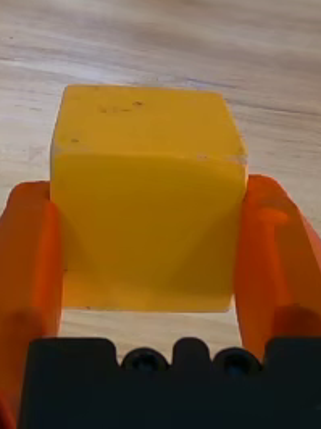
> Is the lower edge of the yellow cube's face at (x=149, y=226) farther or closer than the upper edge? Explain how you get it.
Normal (right, down, forward): (0.04, 0.54, -0.84)
Result: Farther.
